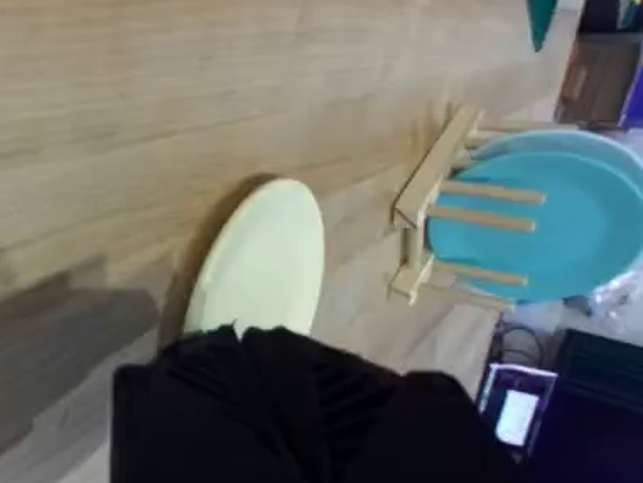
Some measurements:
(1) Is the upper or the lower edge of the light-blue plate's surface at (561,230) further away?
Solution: Lower.
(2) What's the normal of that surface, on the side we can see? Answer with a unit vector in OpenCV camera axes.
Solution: (-0.24, 0.55, -0.80)
